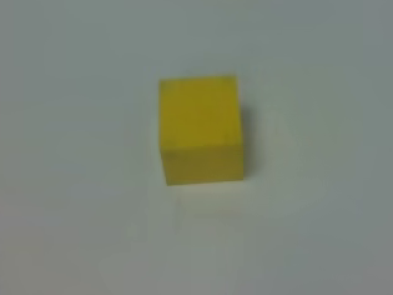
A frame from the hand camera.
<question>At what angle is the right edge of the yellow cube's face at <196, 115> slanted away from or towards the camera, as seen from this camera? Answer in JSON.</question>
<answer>{"direction": "towards", "degrees": 4}</answer>
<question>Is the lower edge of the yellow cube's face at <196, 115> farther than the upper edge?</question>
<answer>nope</answer>
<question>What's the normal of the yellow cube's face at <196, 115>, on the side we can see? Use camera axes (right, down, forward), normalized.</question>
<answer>(-0.06, -0.49, -0.87)</answer>
